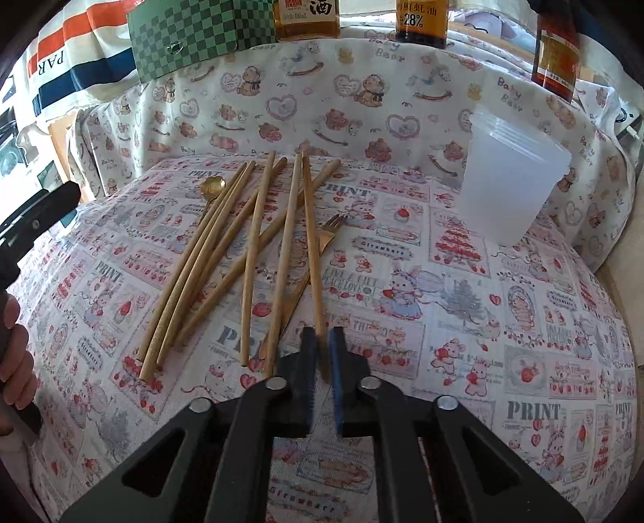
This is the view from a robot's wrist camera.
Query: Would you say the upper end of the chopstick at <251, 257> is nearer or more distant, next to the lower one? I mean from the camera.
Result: more distant
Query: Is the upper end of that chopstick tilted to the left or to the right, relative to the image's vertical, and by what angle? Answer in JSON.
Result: {"direction": "right", "degrees": 8}
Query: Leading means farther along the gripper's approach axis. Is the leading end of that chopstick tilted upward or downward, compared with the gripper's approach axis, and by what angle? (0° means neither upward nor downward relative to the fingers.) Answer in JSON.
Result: {"direction": "up", "degrees": 37}
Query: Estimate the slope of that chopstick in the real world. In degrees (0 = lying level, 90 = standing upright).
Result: 2 deg
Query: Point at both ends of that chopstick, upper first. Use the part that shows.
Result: <270, 150> and <242, 365>
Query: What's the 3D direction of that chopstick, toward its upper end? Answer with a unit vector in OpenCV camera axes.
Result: [-0.08, -0.76, 0.64]
